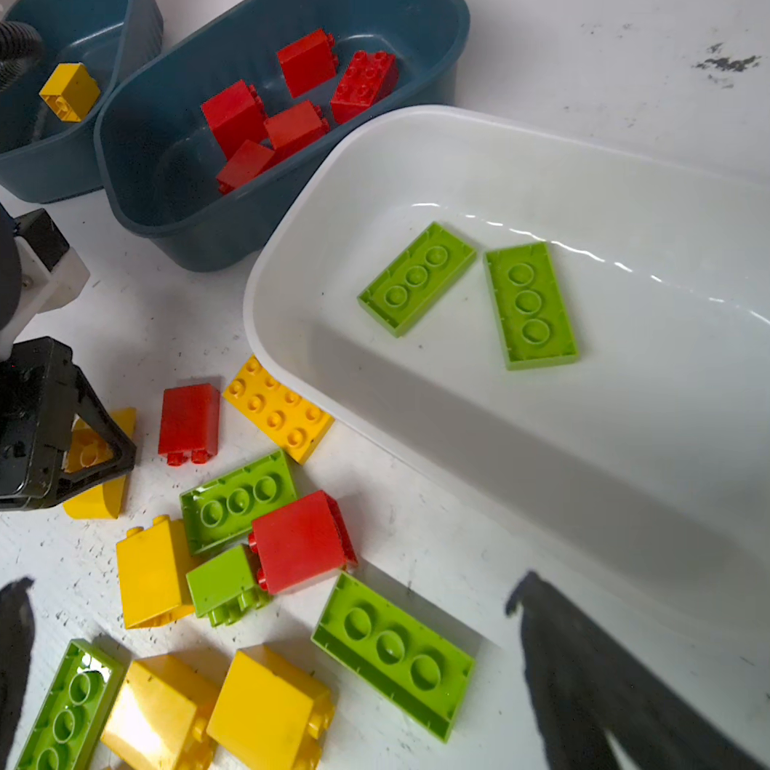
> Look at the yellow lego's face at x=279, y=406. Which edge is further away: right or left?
left
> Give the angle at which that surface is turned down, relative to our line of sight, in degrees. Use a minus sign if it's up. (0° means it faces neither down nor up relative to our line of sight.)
-20
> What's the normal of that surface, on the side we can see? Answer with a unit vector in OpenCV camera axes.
[-0.12, -0.36, -0.93]
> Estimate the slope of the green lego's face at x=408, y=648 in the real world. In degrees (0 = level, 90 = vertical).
1 degree
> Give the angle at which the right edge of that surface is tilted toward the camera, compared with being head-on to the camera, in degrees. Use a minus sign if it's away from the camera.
7
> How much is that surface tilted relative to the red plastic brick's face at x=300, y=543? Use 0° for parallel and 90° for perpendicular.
1 degree
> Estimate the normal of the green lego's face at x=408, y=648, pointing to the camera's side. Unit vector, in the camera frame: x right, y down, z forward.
[-0.15, -0.34, -0.93]
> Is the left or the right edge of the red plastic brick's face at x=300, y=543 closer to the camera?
right
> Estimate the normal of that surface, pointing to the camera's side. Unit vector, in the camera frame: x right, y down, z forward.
[-0.12, -0.34, -0.93]
